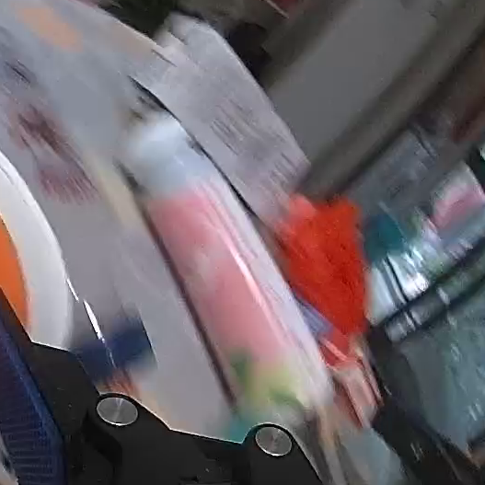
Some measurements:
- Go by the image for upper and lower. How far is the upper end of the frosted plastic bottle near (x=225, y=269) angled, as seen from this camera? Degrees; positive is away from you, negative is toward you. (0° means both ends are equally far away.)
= 7
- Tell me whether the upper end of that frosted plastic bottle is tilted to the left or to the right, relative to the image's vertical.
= Left.
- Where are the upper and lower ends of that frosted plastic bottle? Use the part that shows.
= (x=140, y=123) and (x=292, y=422)
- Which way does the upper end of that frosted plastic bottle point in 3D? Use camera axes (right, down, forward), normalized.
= x=-0.52, y=-0.84, z=0.13
